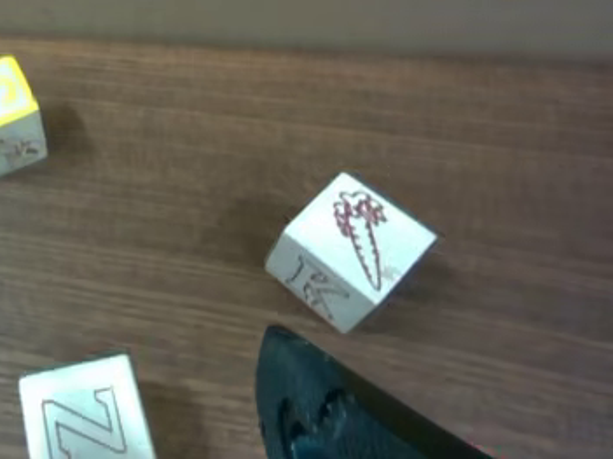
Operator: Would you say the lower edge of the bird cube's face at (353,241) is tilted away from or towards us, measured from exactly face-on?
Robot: towards us
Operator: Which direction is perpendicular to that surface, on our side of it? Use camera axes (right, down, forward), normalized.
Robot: (0.23, -0.44, -0.87)
